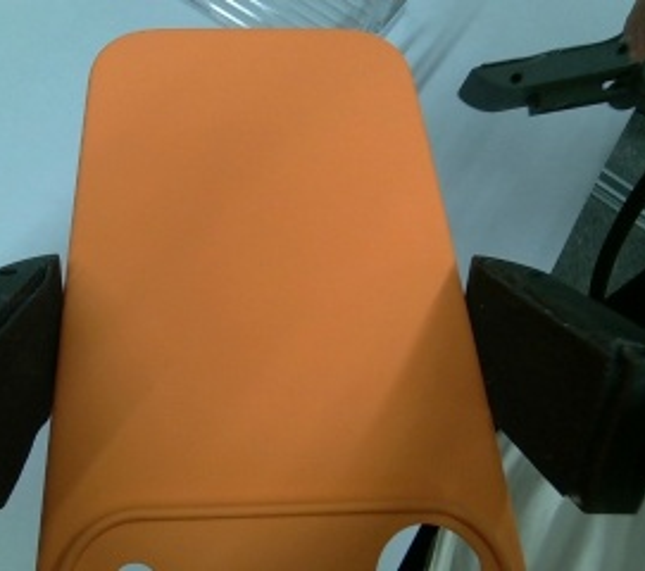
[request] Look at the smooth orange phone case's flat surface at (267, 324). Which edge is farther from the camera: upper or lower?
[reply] the upper edge
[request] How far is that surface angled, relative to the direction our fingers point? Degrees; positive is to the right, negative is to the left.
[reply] 1
